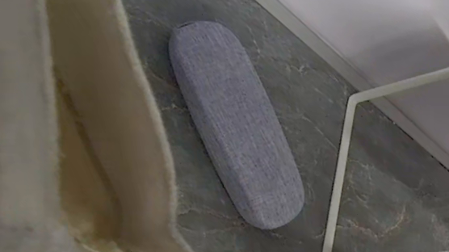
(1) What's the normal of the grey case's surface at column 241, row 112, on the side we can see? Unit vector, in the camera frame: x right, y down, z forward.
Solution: x=0.43, y=-0.20, z=-0.88
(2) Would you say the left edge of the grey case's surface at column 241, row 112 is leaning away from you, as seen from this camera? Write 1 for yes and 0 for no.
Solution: 0
